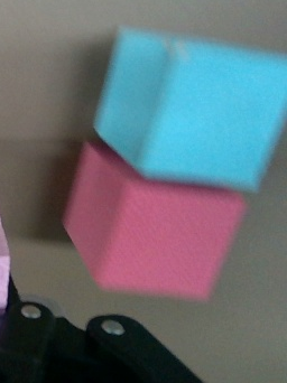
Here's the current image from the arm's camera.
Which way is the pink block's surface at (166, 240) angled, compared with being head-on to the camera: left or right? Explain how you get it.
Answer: Normal (right, down, forward): [0.40, 0.43, -0.81]
Result: right
